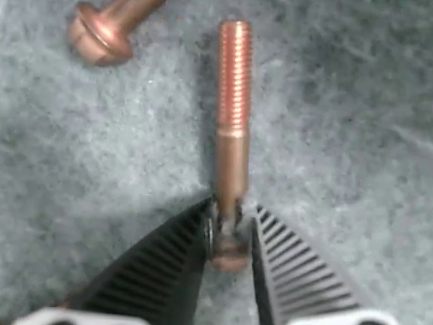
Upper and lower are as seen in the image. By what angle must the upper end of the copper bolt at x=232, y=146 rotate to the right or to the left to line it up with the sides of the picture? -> turn it 2 degrees left
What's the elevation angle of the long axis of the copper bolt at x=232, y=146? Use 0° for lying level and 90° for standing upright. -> 1 degree
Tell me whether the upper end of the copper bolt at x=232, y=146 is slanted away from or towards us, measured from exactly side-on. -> towards
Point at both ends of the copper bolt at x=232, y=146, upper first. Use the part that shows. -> x=237, y=21 and x=228, y=271
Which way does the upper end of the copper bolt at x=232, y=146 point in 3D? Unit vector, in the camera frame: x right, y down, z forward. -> x=0.02, y=-0.94, z=-0.35
